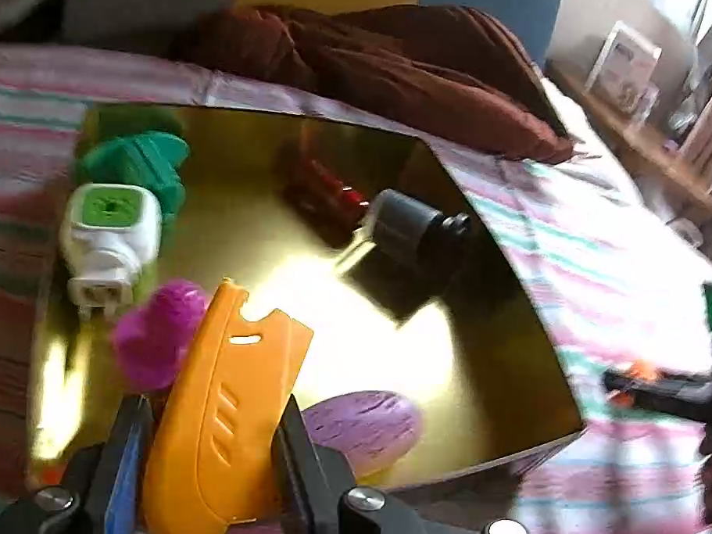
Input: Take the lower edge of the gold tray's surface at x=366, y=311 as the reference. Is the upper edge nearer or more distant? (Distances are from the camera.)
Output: More distant
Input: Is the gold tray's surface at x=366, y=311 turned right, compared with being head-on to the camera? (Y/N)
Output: Y
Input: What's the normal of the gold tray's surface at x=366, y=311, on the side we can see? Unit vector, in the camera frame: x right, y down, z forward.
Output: [0.35, -0.67, -0.66]
